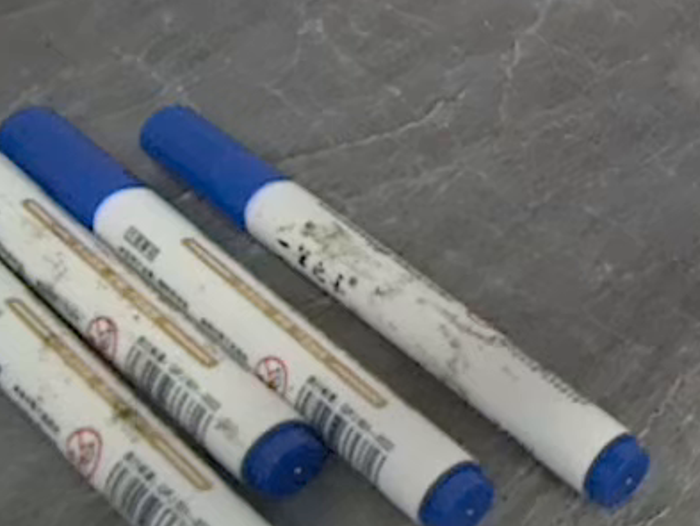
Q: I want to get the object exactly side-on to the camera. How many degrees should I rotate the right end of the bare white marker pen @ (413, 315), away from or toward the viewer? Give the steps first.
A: Ends: right (638, 487); left (152, 116)
Axis, left to right (right, down, forward): x=0.61, y=0.50, z=-0.62
Result: turn it away from the viewer by 37°
